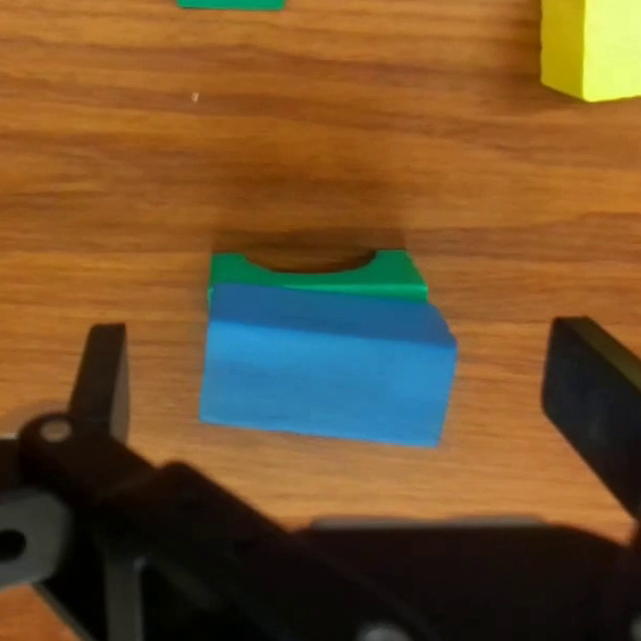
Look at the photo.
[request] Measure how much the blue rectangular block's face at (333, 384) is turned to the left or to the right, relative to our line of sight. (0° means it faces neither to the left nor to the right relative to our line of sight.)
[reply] 2° right
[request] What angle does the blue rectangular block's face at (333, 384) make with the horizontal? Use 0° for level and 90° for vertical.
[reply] 5°
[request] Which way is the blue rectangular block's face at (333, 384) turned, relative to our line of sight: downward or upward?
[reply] down
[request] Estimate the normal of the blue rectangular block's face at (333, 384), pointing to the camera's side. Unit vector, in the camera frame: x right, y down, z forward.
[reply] [0.02, 0.33, -0.94]
